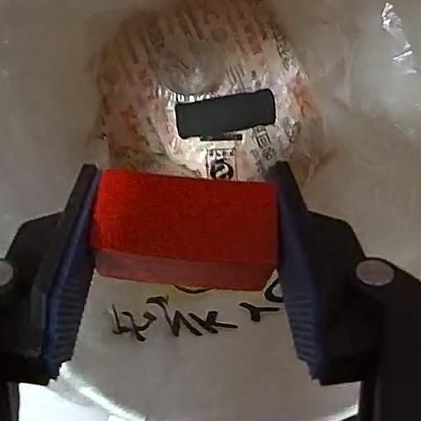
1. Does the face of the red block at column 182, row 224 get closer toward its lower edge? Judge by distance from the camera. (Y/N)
Y
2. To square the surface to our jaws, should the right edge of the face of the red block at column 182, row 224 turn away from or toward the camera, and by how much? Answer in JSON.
{"turn": "none", "degrees": 0}
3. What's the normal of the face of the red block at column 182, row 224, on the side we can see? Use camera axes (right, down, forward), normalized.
(0.04, -0.36, -0.93)
